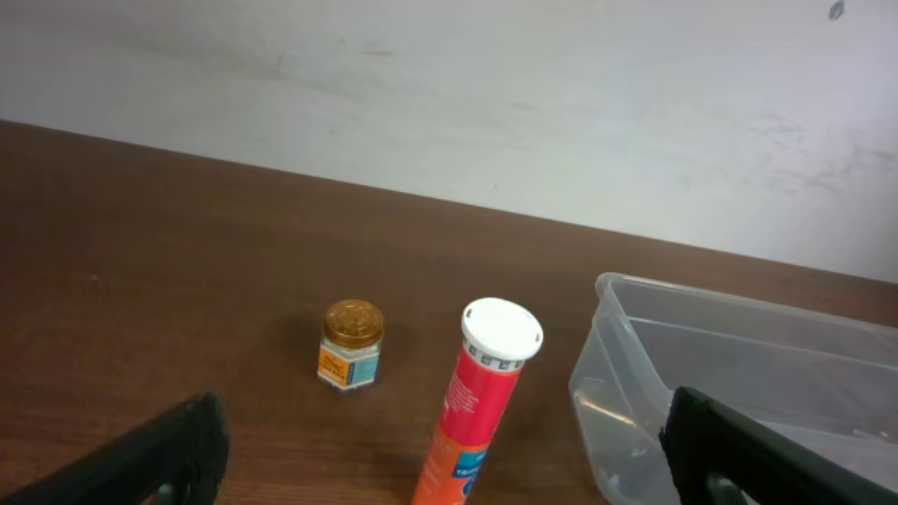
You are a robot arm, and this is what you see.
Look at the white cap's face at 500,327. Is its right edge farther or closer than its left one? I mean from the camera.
farther
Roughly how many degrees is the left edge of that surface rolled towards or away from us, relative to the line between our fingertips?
towards us by 7 degrees
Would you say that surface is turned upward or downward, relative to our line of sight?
upward
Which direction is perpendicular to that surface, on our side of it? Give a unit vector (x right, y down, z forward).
(0.12, -0.81, -0.57)
